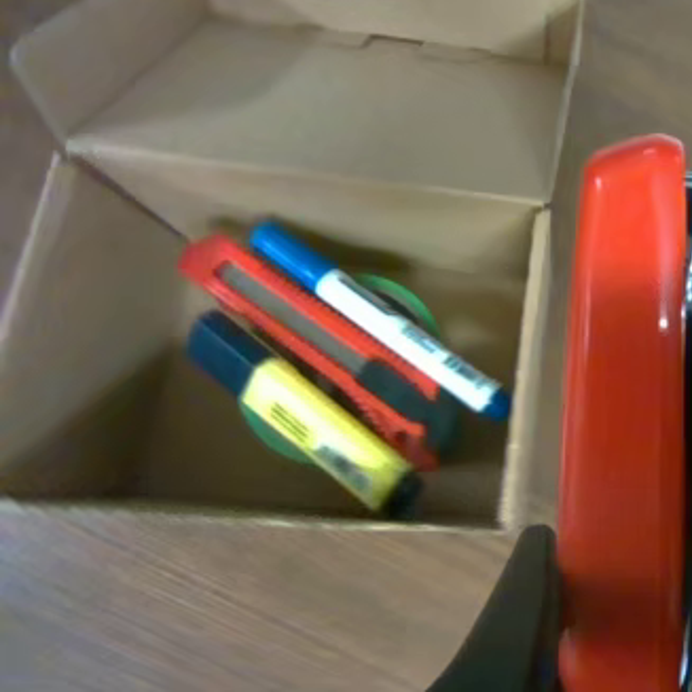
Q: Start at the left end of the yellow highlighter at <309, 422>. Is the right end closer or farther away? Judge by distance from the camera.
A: Closer.
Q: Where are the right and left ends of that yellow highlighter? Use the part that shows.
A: <414, 511> and <193, 324>
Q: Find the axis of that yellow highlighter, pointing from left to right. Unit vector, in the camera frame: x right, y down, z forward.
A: x=0.69, y=0.63, z=-0.35
